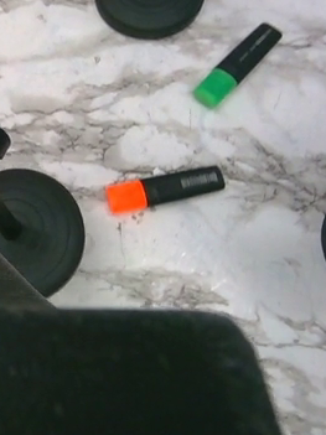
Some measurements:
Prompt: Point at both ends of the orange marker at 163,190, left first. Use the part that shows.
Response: 108,202 and 222,176

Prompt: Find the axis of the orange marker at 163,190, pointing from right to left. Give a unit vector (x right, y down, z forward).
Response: (-0.93, 0.24, -0.26)

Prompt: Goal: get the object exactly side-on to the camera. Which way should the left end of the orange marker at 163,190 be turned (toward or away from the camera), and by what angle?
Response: turn it 16 deg away from the camera

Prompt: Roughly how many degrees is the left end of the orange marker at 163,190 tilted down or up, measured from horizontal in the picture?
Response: 13 deg down

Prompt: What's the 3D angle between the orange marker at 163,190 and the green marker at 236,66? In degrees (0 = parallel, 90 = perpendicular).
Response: 32 deg

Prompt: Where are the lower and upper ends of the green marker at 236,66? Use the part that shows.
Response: 201,102 and 274,28

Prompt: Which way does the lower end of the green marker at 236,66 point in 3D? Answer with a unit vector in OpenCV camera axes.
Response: (-0.65, 0.70, -0.29)

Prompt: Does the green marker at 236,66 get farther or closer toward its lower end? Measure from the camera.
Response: closer

